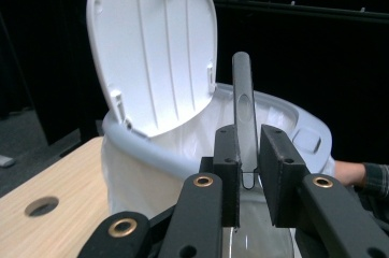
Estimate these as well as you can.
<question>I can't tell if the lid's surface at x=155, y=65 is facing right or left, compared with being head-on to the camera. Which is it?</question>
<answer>right</answer>
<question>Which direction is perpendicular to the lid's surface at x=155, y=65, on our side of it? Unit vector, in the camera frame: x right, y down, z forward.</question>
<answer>[0.81, 0.19, -0.55]</answer>
